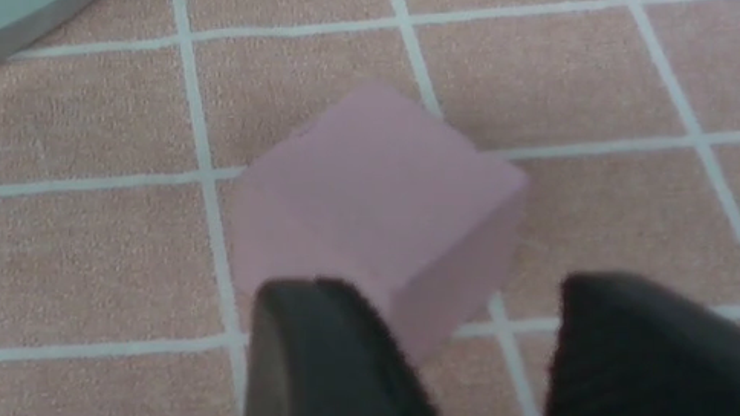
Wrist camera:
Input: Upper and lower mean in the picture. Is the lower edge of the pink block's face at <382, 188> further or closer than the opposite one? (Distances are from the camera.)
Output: closer
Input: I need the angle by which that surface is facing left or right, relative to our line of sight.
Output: right by 7°
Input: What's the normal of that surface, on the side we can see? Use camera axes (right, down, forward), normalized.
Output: [0.09, -0.61, -0.79]
